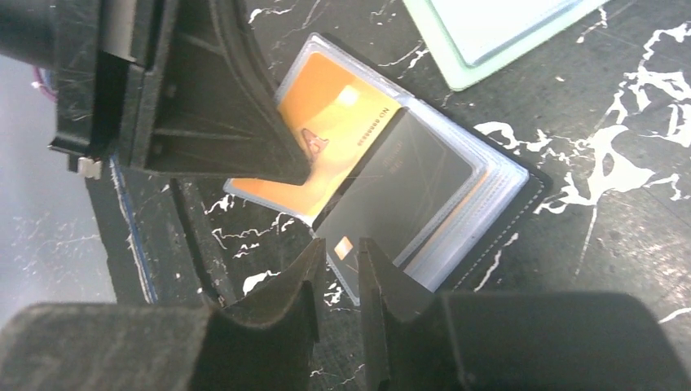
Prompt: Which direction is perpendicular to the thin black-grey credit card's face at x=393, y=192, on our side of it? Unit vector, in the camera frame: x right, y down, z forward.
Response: x=-0.62, y=-0.08, z=-0.78

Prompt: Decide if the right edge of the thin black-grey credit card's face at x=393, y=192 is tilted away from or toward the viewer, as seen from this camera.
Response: Toward

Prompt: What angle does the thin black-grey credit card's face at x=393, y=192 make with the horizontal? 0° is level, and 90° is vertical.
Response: 9 deg

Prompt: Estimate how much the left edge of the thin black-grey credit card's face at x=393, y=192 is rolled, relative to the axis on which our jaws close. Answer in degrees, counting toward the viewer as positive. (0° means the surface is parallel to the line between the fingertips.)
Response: -39

